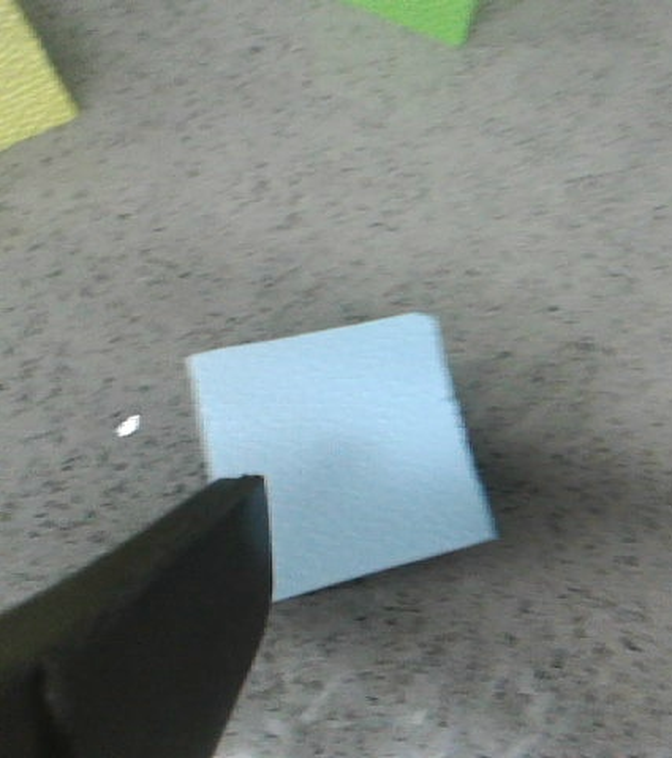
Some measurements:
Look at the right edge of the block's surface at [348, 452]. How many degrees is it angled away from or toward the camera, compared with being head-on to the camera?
1 degree away from the camera
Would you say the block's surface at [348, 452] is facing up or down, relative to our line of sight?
up
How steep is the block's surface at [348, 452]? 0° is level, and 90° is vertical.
0 degrees
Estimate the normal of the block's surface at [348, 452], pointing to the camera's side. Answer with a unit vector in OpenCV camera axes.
x=0.00, y=-0.26, z=-0.97
